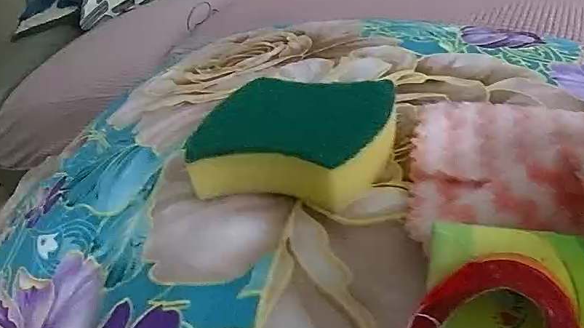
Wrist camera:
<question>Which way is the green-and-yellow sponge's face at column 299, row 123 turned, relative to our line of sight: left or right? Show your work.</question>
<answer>Normal (right, down, forward): (-0.22, -0.75, -0.62)
Result: Left.</answer>
